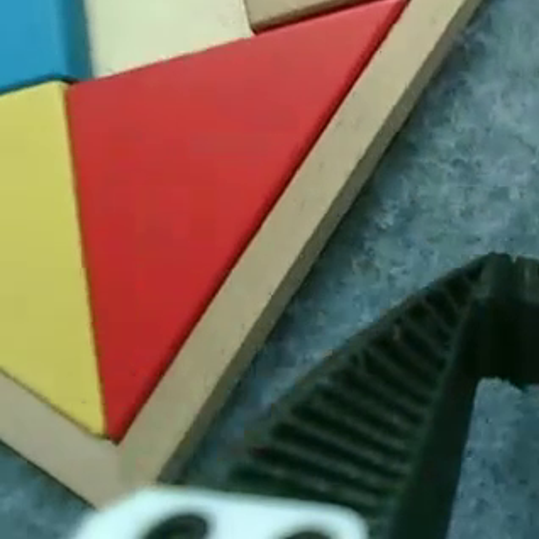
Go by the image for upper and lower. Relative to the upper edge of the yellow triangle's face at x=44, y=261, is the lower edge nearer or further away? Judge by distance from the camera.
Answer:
Nearer
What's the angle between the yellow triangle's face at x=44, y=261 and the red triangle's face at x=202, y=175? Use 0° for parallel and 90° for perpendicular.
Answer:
1°
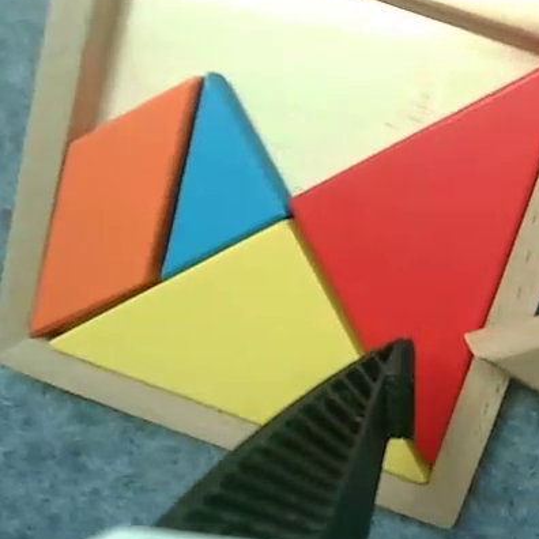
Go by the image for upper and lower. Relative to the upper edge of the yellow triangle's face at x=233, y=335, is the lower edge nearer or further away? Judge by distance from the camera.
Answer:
Further away
